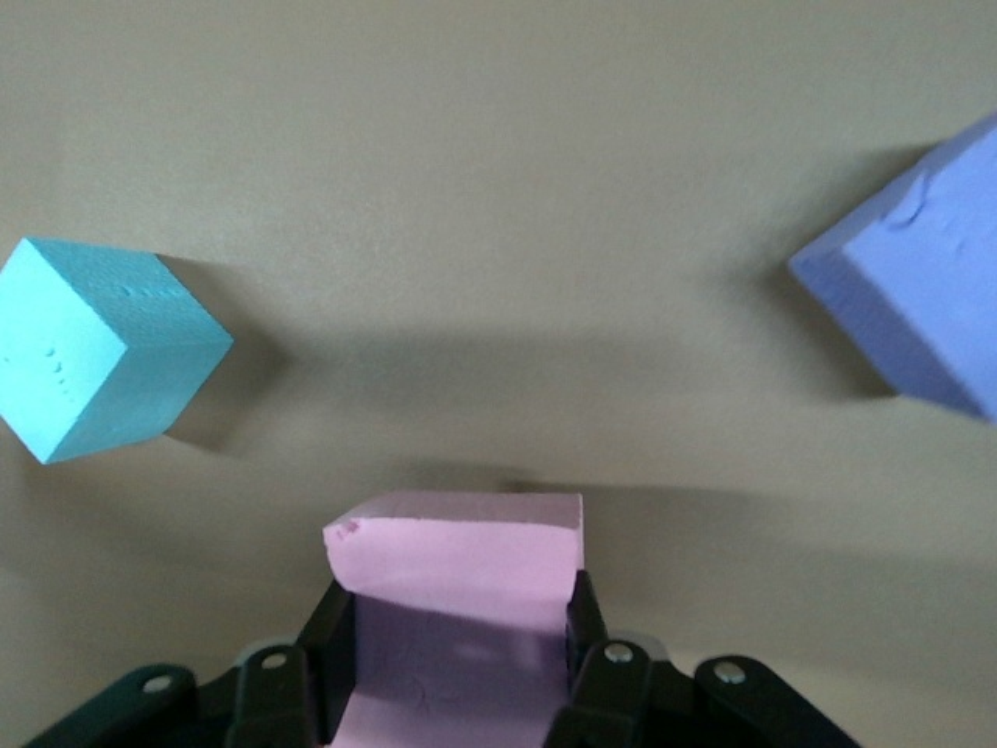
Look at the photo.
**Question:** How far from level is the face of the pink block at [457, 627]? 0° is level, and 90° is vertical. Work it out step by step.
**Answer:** Normal (right, down, forward): x=-0.13, y=-0.05, z=-0.99
Up: x=-0.25, y=0.09, z=-0.97
Result: 10 degrees

